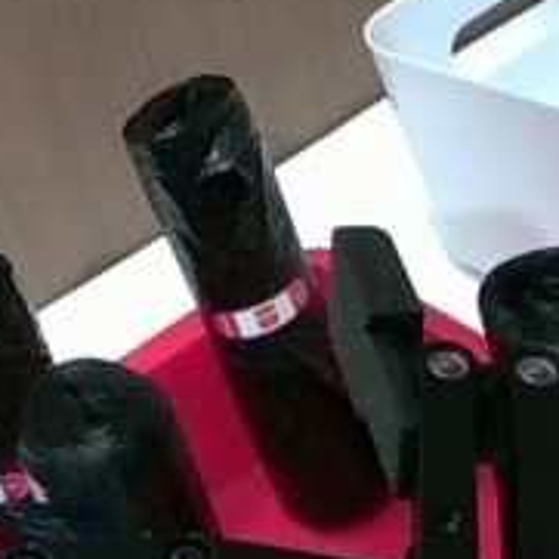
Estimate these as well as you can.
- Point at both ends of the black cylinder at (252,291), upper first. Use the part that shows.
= (174,86) and (340,522)
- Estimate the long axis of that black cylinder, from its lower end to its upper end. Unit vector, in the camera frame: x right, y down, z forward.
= (-0.30, -0.82, -0.49)
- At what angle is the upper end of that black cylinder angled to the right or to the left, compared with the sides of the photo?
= to the left by 21 degrees
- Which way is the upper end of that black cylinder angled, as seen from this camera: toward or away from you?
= toward me
